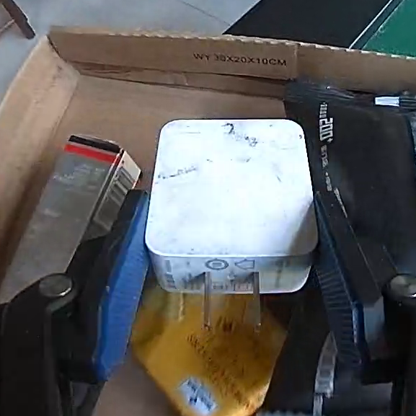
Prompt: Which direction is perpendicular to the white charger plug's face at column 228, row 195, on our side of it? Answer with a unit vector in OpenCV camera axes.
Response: [-0.06, -0.48, -0.88]

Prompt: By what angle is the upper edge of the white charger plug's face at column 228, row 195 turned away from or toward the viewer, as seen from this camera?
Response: away from the viewer by 30 degrees

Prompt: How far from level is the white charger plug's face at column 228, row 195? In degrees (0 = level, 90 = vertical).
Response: 13 degrees

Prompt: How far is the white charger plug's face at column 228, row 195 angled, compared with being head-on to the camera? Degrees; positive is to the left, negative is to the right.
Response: 1

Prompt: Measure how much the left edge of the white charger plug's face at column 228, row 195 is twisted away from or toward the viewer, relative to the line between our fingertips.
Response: away from the viewer by 1 degree

